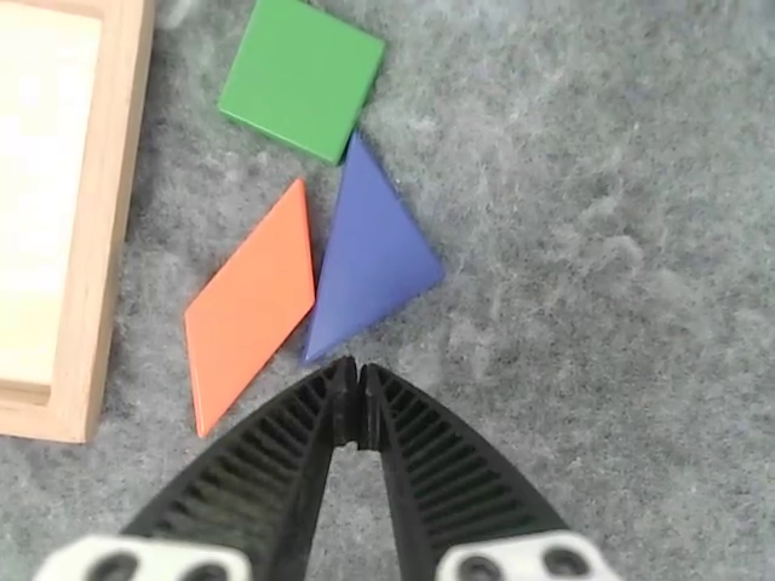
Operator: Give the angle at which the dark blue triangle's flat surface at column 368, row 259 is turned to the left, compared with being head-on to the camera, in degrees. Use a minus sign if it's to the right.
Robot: -2
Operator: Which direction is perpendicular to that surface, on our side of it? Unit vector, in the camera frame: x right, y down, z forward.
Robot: [0.07, 0.04, -1.00]
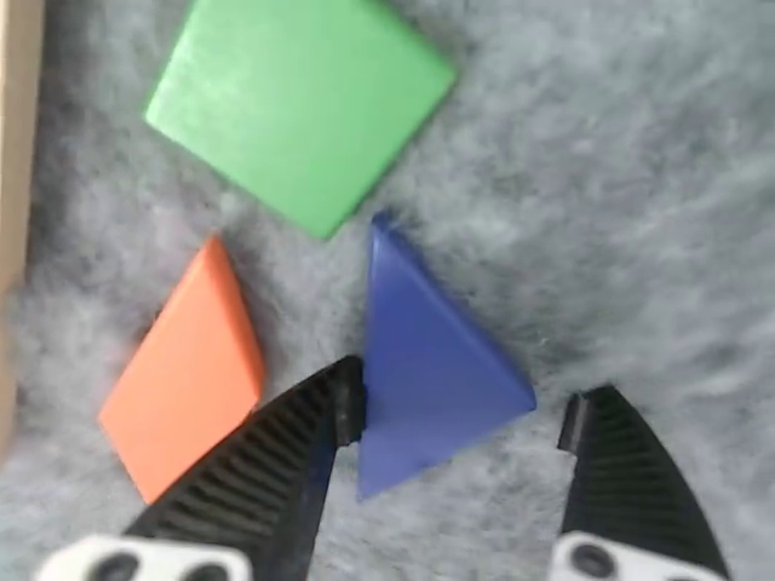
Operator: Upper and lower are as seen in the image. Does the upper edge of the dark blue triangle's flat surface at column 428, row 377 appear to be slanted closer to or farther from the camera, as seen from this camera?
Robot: closer
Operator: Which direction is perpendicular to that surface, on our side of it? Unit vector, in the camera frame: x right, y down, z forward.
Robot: [-0.05, 0.50, -0.86]
